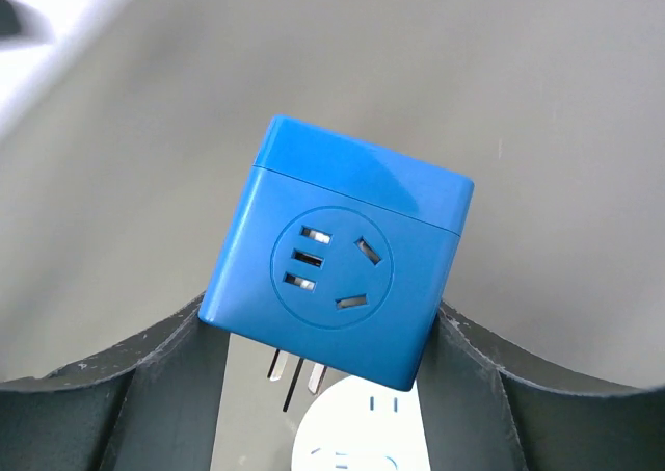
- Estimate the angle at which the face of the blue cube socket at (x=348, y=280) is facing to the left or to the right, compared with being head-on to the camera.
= 4 degrees right
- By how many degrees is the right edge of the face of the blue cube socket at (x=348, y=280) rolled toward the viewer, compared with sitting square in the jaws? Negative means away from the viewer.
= -1
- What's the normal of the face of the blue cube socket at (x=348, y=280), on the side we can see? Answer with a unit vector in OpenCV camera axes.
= (0.03, -0.11, -0.99)
